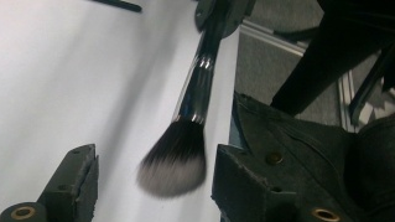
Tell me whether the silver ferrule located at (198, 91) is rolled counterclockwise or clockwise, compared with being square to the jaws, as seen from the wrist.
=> clockwise
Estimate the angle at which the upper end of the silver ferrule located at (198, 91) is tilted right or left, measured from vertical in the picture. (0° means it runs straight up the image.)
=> 14° right
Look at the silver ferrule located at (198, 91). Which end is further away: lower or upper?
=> upper
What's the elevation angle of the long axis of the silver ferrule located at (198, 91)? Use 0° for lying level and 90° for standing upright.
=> 1°
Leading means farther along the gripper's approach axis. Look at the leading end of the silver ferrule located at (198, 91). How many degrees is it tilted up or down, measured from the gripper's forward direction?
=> 47° up
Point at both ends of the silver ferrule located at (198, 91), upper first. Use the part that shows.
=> (207, 55) and (189, 124)
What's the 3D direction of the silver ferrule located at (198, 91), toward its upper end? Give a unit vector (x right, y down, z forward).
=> [0.18, -0.80, 0.57]
